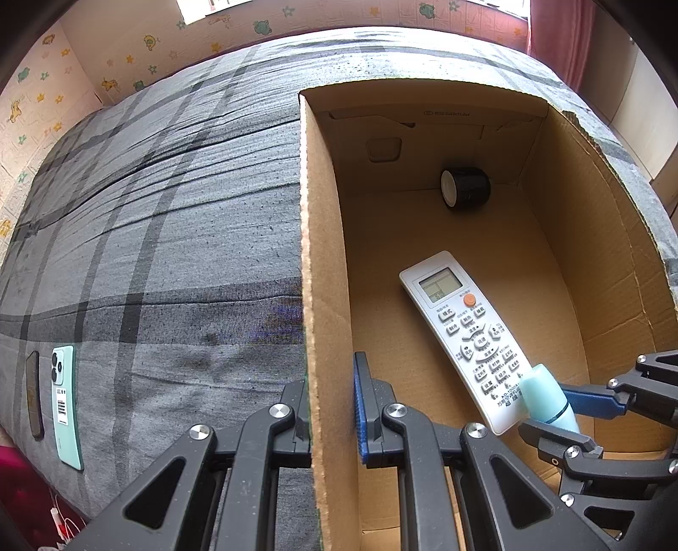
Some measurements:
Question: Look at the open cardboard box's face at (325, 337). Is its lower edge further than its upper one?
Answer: No.

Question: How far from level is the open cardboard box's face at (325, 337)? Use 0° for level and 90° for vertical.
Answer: 74 deg.

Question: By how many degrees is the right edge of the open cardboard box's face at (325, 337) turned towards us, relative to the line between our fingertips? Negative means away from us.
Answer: -67

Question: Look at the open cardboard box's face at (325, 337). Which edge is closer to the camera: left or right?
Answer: The left edge.

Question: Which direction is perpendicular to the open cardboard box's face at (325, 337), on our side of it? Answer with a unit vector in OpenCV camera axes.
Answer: (0.93, -0.23, -0.29)

